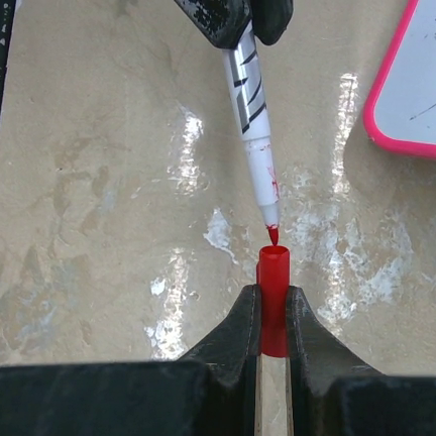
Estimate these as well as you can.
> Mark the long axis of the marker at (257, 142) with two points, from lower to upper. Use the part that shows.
(277, 244) and (234, 26)
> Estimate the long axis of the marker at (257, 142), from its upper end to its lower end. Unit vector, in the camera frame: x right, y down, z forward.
[0.23, 0.93, 0.28]
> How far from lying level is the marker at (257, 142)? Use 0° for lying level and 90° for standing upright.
28 degrees
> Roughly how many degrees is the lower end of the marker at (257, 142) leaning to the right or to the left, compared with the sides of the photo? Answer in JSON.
{"direction": "right", "degrees": 11}
